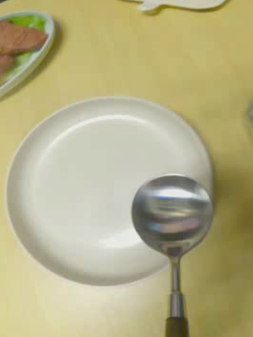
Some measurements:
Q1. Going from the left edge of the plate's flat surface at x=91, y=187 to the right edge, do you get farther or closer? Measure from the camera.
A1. Closer

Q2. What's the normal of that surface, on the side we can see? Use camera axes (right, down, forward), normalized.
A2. (-0.10, -0.20, -0.97)

